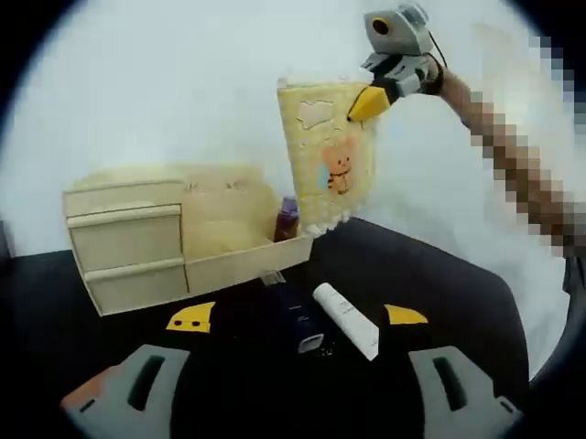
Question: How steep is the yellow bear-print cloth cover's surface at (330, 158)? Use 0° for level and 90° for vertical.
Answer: 80°

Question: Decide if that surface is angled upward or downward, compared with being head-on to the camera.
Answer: downward

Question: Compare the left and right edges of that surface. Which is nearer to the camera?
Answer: the left edge

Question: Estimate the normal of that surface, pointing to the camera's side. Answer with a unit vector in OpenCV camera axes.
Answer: x=0.45, y=0.49, z=-0.75

